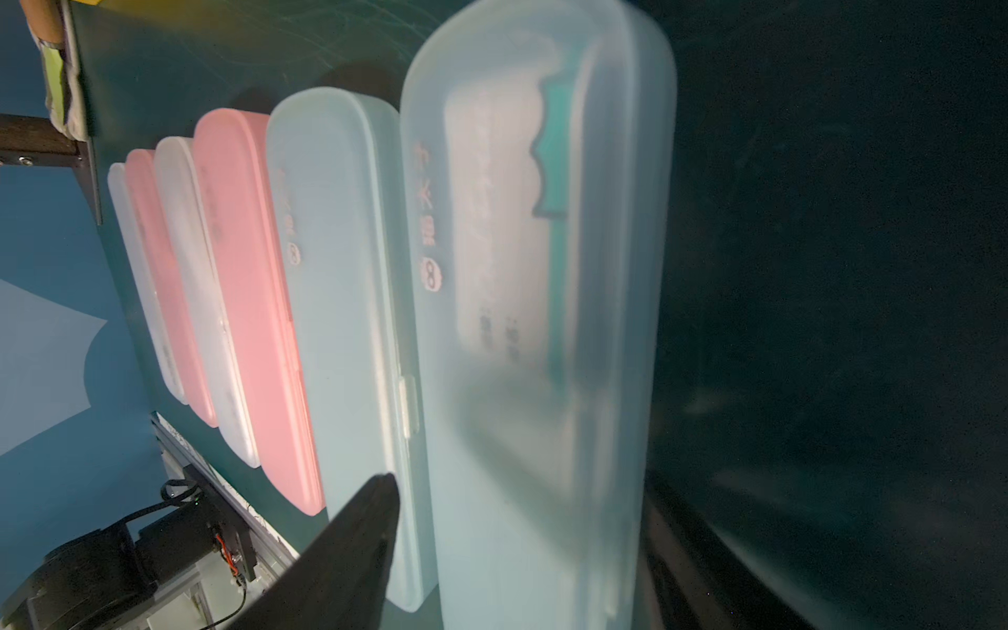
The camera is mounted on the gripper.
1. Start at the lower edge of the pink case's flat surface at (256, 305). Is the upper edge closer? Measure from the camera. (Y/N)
Y
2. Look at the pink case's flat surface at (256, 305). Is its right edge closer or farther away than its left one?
closer
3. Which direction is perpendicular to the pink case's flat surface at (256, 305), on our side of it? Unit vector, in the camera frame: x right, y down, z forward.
(-0.54, 0.26, -0.80)
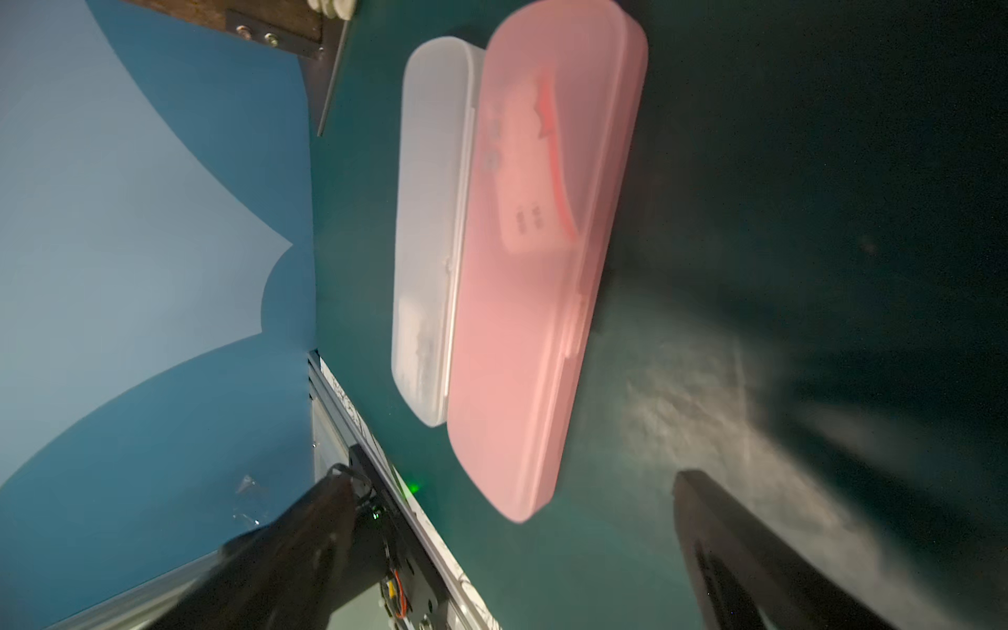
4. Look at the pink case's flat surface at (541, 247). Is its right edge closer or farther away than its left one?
closer
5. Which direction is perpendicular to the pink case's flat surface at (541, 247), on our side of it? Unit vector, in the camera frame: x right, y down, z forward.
(-0.74, 0.14, -0.66)
